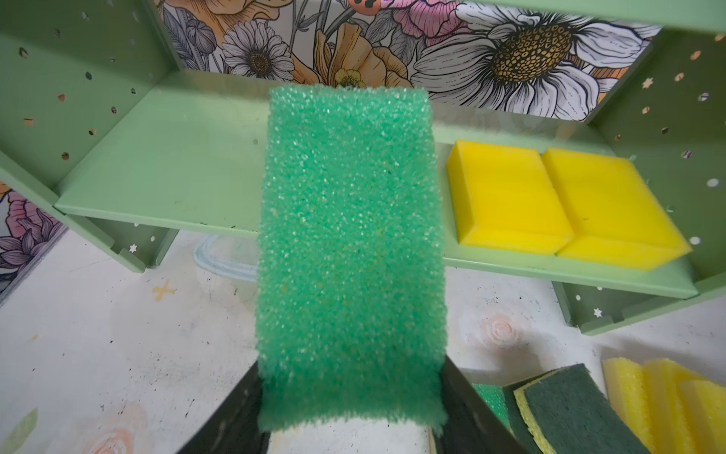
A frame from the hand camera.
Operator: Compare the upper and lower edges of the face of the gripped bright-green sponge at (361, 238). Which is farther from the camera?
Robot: Upper
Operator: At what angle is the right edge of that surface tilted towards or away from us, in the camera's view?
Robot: 2 degrees away
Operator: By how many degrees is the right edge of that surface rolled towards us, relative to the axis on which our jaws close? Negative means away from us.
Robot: 1
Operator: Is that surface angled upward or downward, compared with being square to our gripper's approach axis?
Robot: Up
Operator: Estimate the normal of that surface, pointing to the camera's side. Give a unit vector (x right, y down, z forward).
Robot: [0.04, -0.22, -0.97]
